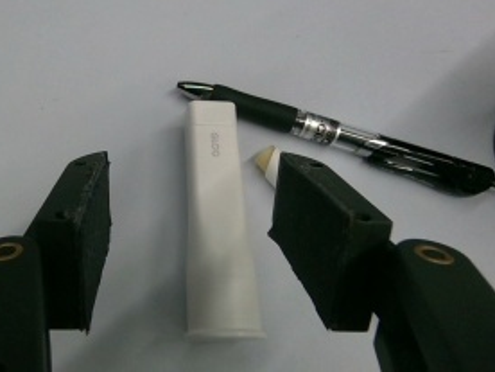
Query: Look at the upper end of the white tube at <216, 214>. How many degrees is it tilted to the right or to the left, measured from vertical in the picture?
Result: 4° to the left
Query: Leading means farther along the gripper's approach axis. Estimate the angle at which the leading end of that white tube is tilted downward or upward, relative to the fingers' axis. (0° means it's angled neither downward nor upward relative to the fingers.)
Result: 43° upward
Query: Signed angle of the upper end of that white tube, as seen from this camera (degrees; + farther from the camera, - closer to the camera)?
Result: 22
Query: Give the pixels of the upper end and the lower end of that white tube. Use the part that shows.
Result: <208, 100> and <224, 338>
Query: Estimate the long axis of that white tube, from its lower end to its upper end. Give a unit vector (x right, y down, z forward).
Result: x=-0.09, y=-0.91, z=0.40
